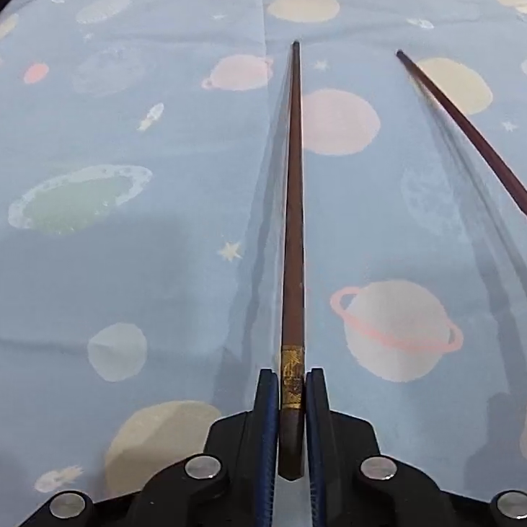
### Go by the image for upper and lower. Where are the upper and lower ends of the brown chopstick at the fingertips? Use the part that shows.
(295,41) and (291,480)

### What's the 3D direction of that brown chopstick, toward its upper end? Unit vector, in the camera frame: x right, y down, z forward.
(0.05, -0.76, 0.64)

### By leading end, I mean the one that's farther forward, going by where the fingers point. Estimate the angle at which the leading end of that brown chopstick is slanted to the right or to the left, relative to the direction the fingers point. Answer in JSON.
{"direction": "right", "degrees": 1}

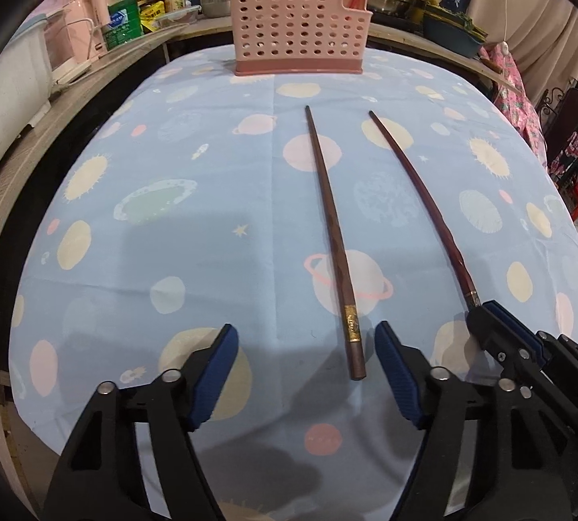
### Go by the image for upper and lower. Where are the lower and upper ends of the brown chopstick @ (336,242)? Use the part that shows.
(358,379) and (306,105)

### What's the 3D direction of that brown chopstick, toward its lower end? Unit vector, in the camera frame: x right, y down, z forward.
(0.07, 0.90, -0.44)

